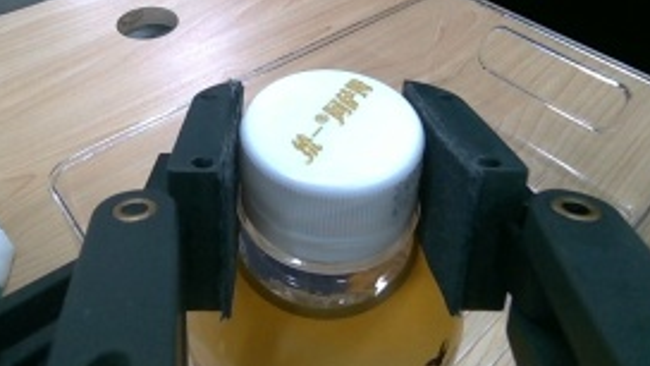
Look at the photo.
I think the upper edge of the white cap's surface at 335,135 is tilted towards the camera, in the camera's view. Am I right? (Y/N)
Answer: N
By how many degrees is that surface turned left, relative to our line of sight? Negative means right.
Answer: -7
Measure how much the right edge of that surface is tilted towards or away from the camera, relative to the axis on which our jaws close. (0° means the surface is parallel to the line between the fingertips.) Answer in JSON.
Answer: {"direction": "none", "degrees": 0}
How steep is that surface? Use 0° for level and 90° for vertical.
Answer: 1°
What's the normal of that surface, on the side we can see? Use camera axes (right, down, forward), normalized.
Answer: (0.07, -0.65, -0.76)
